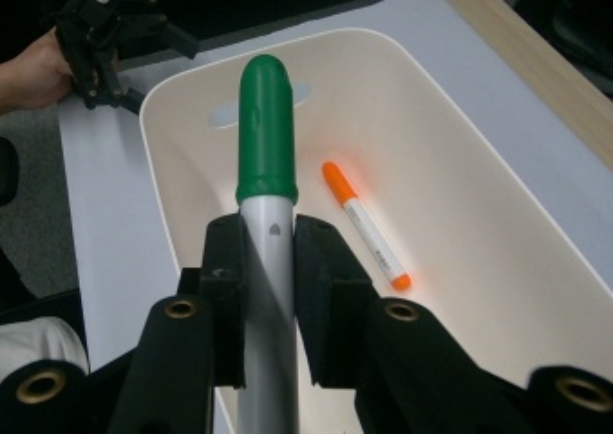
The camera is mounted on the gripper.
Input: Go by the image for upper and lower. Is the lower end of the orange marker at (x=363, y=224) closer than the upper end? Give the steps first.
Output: Ends: lower (x=405, y=288); upper (x=324, y=163)
Axis, upper to lower (right, down, forward): (0.45, 0.81, -0.38)
Result: Yes
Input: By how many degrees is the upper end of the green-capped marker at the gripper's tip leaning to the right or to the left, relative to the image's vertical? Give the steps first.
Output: Ends: upper (x=266, y=54); lower (x=267, y=202)
Result: Left by 1 deg
